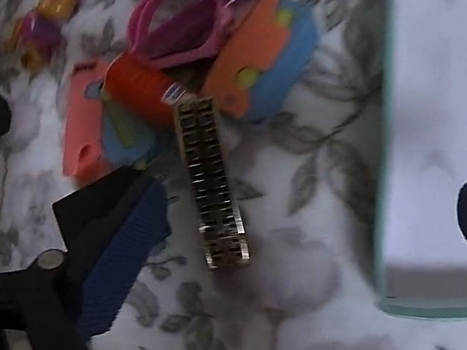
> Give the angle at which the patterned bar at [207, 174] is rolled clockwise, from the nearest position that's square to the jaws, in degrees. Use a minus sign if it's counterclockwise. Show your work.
Ends: upper [186, 80]; lower [234, 267]
Axis, lower to upper (right, down, forward): [-0.24, -0.97, -0.10]
Fingers: [0.18, -0.50, 0.84]
Result: -15
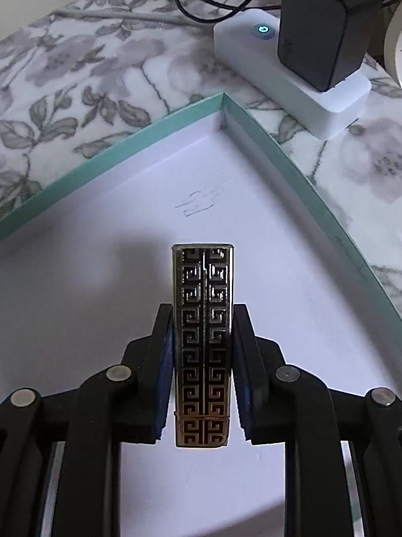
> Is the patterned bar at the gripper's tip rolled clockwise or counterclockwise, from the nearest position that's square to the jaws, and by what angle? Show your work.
Ends: upper [207, 244]; lower [200, 447]
Axis, lower to upper (right, down, forward): [0.03, -1.00, 0.00]
Fingers: [-0.01, -0.37, 0.93]
Result: clockwise by 2 degrees
